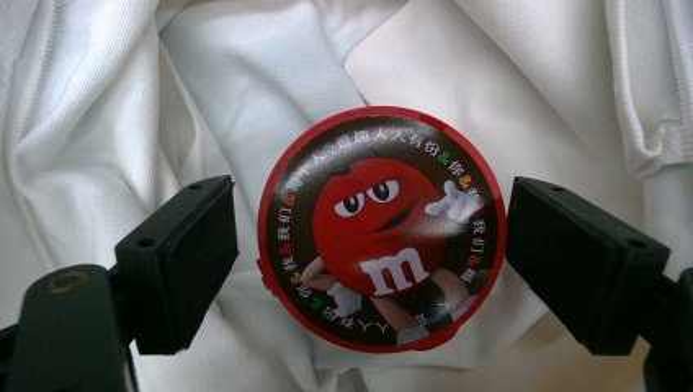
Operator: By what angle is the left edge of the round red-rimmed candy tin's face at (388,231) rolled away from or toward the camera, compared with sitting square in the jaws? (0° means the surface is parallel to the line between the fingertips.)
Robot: away by 1°
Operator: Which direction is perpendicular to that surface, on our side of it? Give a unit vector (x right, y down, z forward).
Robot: x=-0.01, y=0.03, z=-1.00
